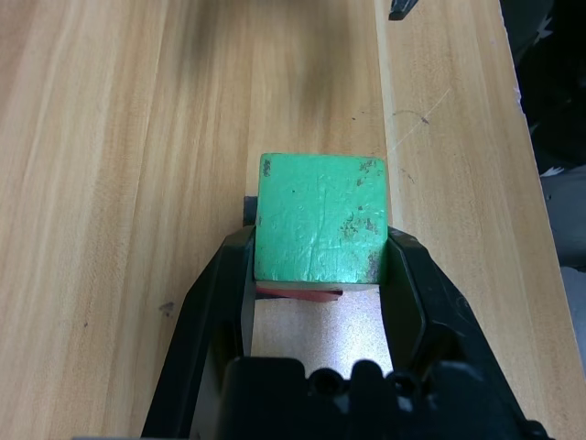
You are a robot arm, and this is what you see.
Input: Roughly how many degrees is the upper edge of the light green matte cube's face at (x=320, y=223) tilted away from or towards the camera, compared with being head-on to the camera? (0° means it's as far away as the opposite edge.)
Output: 15° away
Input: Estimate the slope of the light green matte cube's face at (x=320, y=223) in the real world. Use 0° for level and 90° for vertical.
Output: 4°
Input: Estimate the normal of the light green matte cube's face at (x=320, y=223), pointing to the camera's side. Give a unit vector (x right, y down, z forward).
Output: x=0.04, y=-0.27, z=-0.96
